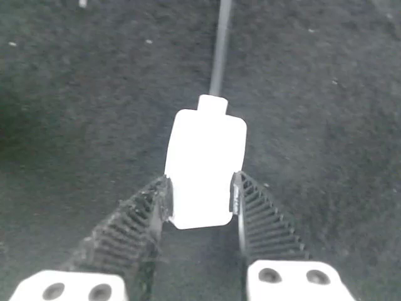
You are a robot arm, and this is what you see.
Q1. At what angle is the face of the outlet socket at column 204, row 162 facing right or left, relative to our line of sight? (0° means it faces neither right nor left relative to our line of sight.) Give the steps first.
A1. Normal (right, down, forward): (0.10, 0.10, -0.99)
Result: right by 7 degrees

